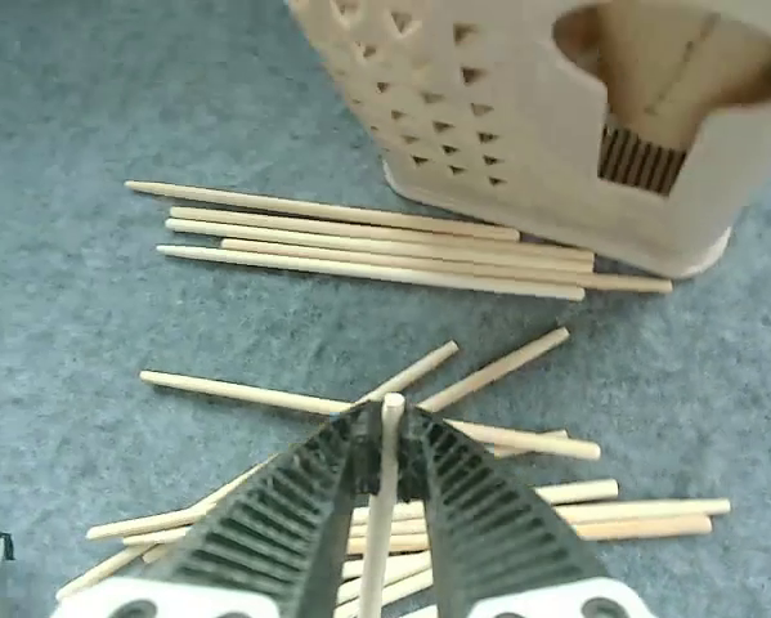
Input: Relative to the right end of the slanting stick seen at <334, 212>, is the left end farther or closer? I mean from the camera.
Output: farther
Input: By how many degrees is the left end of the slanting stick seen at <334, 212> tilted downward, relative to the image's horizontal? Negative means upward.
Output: -7
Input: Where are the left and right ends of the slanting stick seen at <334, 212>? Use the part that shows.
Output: <125, 185> and <519, 235>
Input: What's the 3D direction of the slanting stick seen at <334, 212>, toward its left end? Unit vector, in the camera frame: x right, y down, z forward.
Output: x=-0.94, y=-0.16, z=0.31
